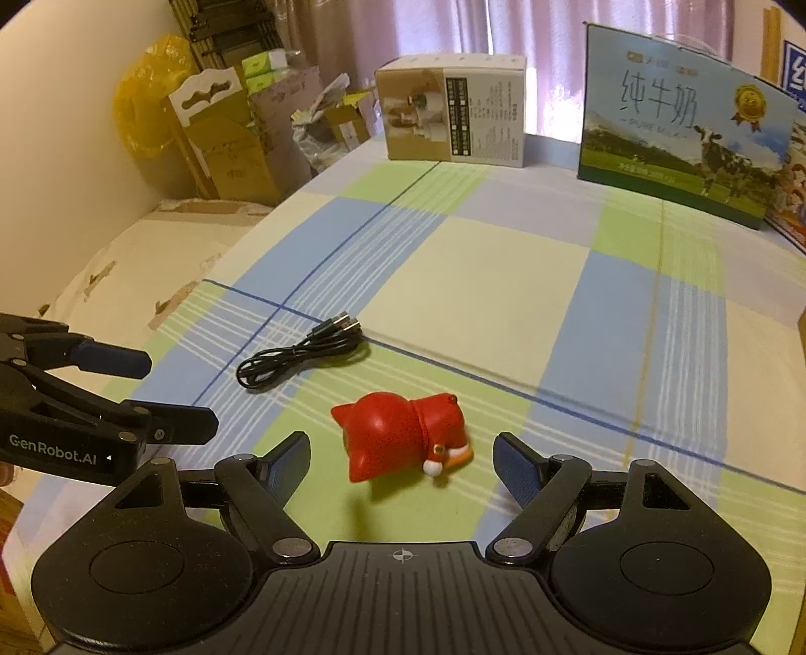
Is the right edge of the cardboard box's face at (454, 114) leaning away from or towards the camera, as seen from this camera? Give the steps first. Normal (right, down, forward): (-0.30, 0.73, -0.61)
Result: Towards.
